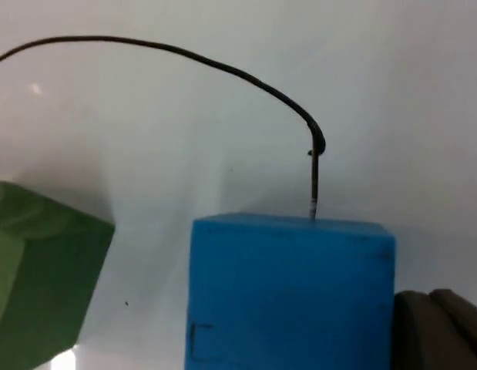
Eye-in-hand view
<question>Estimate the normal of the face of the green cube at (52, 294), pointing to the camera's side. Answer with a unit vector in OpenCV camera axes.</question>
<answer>[0.93, 0.29, -0.23]</answer>
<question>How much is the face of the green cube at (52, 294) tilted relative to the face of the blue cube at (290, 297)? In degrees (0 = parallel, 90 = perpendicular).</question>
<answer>89°</answer>
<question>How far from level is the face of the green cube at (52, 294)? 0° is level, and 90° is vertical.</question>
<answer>88°</answer>
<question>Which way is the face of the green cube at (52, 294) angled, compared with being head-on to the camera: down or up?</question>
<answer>down</answer>
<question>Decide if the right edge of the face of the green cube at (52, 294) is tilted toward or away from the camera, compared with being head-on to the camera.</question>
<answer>away</answer>
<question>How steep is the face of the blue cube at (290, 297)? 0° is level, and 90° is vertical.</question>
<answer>1°</answer>
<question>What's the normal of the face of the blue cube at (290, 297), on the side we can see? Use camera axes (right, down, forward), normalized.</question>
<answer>[-0.20, -0.05, -0.98]</answer>
